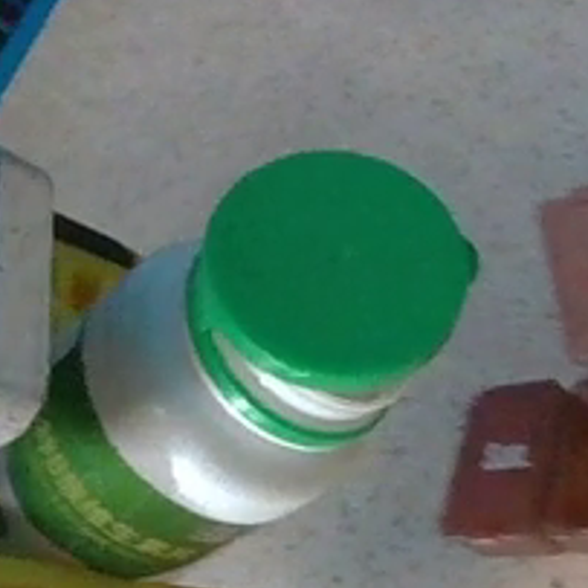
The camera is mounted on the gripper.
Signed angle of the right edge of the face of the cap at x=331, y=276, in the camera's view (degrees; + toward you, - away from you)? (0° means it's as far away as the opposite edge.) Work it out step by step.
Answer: Normal (right, down, forward): x=0.06, y=-0.48, z=-0.88
Result: -6
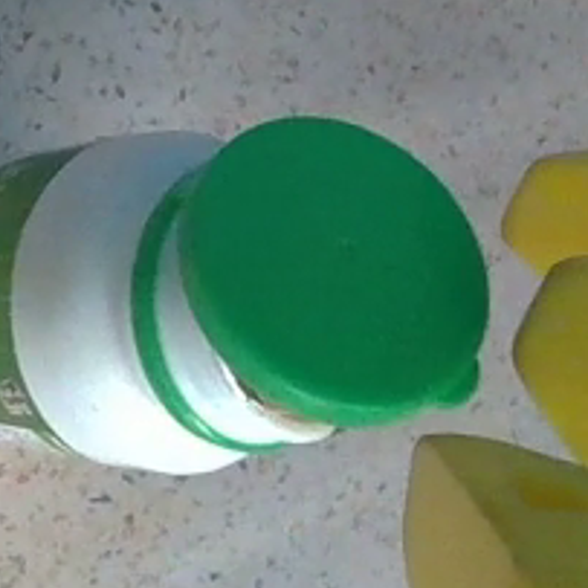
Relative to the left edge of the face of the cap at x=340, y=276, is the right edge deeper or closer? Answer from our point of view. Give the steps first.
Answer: Normal (right, down, forward): x=0.39, y=-0.39, z=-0.83
Result: Deeper.
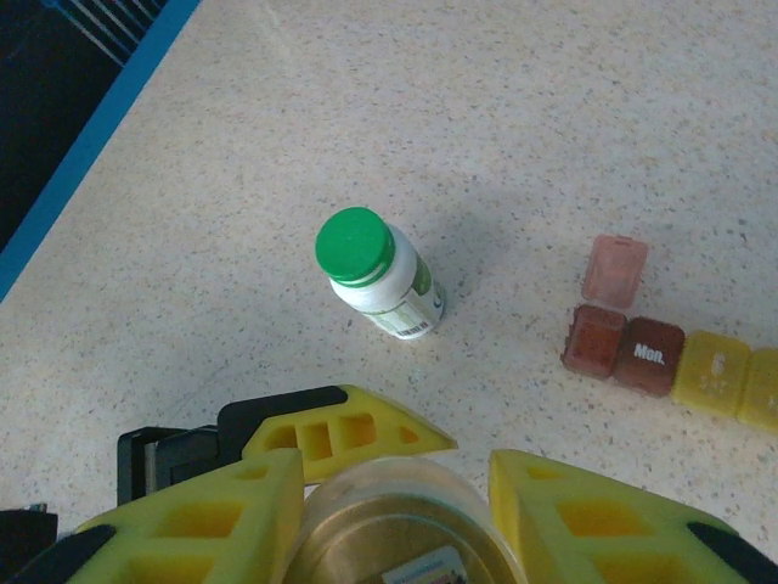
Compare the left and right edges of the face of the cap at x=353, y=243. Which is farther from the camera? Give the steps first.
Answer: Normal (right, down, forward): x=-0.33, y=-0.29, z=-0.90
Result: The left edge.
